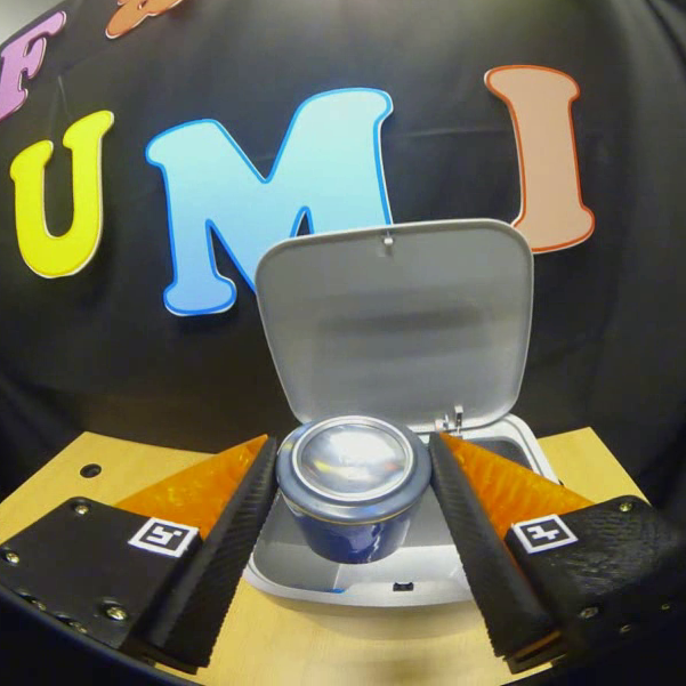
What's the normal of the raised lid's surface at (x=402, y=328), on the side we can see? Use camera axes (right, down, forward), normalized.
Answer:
(-0.09, 0.54, -0.84)
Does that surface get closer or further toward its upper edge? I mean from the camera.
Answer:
Closer.
